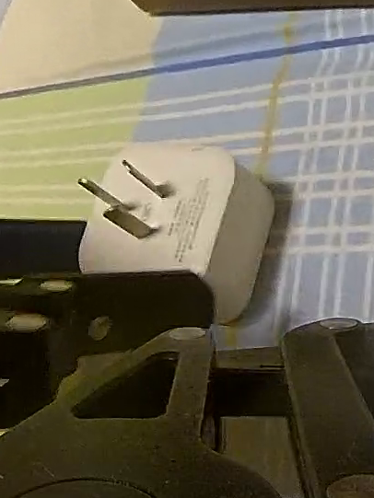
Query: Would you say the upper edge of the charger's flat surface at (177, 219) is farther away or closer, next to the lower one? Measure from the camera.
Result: Farther away.
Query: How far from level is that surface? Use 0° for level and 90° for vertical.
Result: 0°.
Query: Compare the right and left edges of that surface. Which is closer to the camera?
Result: The right edge.
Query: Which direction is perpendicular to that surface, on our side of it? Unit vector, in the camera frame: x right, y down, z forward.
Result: x=-0.61, y=-0.32, z=-0.72
